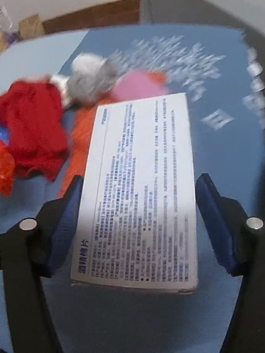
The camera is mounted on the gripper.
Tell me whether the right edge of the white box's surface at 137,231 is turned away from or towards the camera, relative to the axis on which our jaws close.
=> towards the camera
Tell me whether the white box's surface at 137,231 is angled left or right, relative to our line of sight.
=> left
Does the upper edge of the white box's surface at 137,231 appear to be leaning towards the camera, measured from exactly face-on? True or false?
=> false
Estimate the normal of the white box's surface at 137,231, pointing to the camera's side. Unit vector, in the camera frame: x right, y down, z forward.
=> (-0.21, -0.37, -0.91)
